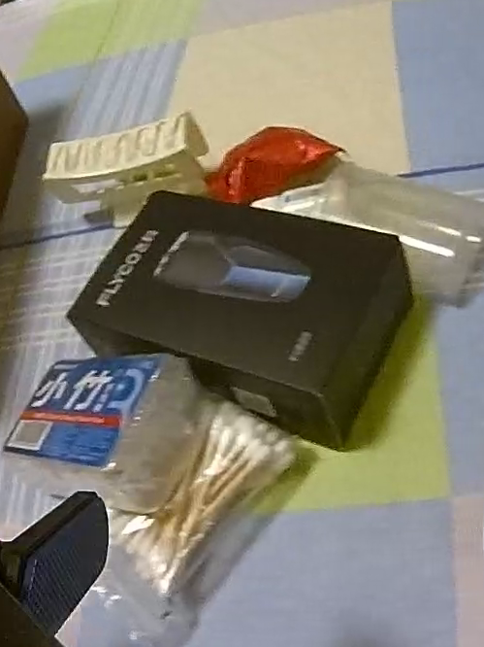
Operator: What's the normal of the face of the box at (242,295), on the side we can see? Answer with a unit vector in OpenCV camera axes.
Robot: (-0.27, -0.57, -0.77)
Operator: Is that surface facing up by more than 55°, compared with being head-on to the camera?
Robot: no
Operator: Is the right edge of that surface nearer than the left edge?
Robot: yes
